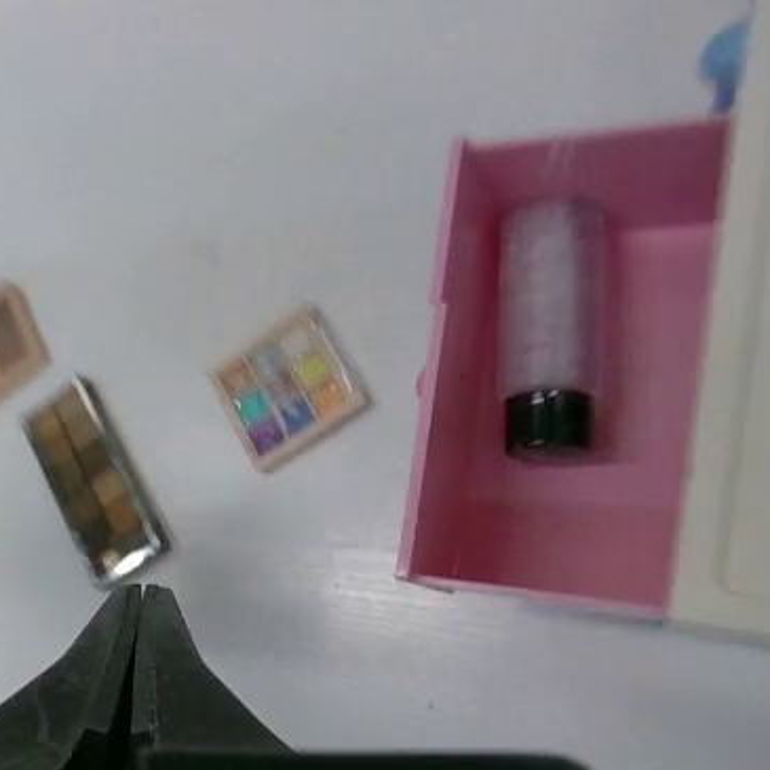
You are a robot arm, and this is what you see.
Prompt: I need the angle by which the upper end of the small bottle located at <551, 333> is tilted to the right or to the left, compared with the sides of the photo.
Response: To the right by 2 degrees.

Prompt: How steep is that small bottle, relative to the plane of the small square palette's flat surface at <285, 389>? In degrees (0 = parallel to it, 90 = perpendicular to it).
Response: 1 degree.

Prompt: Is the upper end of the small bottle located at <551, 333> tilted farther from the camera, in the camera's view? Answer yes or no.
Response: Yes.

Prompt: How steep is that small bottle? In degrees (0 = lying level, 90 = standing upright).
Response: 0 degrees.

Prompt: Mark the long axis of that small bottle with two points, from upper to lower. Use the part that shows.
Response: <555, 200> and <546, 458>

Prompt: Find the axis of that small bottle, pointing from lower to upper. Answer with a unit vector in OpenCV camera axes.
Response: [0.05, -0.96, 0.27]

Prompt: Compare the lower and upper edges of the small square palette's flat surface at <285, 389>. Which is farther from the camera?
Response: The upper edge.

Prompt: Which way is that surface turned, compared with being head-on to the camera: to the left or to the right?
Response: To the left.

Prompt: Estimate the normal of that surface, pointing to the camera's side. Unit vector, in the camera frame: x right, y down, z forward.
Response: [-0.25, -0.28, -0.92]

